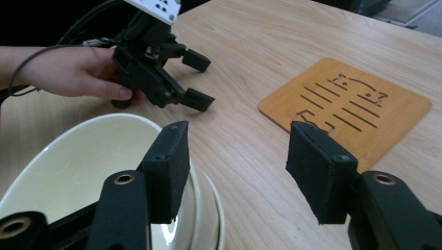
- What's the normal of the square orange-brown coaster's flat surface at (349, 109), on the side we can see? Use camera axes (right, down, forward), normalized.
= x=-0.18, y=-0.63, z=-0.76
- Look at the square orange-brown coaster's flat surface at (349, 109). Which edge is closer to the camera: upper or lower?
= lower
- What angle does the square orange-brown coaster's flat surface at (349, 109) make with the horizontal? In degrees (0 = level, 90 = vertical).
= 0°
